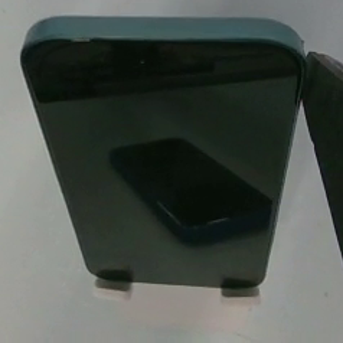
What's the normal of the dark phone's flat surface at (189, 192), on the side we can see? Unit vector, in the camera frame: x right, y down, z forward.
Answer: x=0.03, y=0.85, z=-0.53
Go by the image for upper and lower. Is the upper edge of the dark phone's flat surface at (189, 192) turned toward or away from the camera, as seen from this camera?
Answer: Toward.
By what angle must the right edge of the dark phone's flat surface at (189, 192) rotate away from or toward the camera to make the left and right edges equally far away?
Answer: Turn it 5° toward the camera.
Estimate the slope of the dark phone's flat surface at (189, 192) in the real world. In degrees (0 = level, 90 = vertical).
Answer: 54°.
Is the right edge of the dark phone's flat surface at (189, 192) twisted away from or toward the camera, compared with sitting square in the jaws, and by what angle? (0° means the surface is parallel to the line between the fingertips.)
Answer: 0°.
